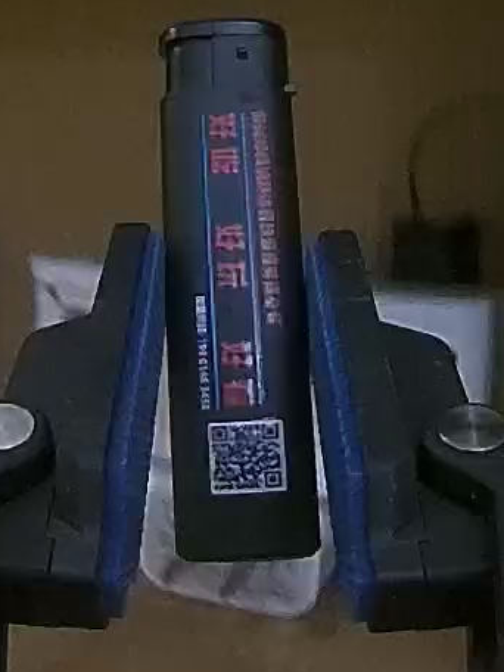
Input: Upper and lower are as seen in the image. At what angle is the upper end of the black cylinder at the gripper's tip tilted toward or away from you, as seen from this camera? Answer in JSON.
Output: {"direction": "away", "degrees": 11}
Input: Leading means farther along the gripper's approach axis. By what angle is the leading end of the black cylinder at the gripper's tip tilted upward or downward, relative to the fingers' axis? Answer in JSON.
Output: {"direction": "up", "degrees": 49}
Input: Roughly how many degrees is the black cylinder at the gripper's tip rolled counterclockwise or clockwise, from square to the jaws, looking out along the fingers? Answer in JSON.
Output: {"direction": "CCW", "degrees": 4}
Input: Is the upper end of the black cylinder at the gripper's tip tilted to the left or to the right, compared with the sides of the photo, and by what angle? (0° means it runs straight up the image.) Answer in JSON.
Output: {"direction": "left", "degrees": 3}
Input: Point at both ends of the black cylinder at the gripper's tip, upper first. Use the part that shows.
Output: (222, 20) and (251, 561)
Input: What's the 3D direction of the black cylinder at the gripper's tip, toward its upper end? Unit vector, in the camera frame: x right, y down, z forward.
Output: (-0.05, -0.99, 0.13)
